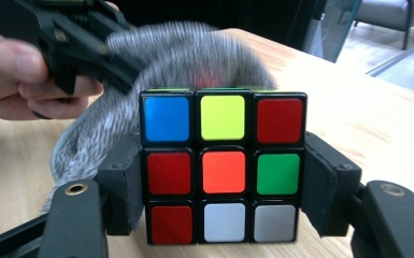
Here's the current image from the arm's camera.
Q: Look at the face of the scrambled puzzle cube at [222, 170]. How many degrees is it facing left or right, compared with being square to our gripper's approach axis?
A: 1° right
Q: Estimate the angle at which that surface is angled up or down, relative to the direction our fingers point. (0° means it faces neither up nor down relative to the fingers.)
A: 8° up
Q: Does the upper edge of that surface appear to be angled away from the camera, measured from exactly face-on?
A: no
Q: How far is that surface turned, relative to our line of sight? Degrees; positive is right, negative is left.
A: 7
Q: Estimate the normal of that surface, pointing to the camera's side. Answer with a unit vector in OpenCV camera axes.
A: (0.06, 0.17, -0.98)
